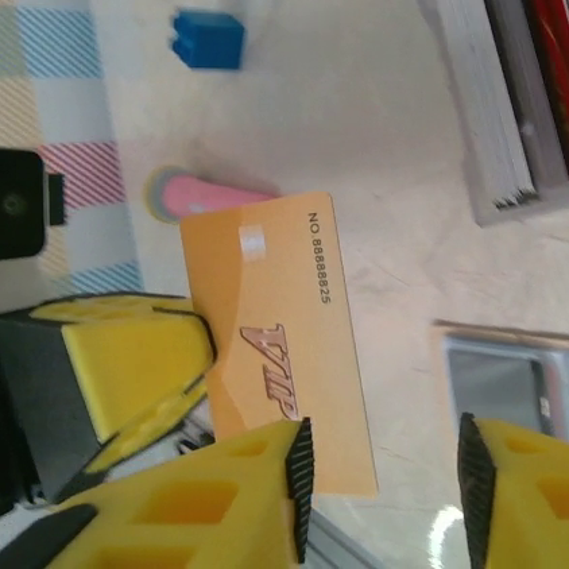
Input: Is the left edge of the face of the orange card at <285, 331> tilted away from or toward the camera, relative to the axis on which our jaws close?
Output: away
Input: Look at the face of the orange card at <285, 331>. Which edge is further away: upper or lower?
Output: lower
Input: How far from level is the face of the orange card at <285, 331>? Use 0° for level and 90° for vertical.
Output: 27°
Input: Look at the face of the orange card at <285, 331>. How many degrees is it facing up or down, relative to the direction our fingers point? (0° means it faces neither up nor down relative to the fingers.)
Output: 20° up
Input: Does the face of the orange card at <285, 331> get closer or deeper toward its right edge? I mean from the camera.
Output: closer
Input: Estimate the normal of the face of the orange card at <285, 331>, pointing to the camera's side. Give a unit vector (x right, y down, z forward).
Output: x=-0.57, y=0.16, z=-0.81
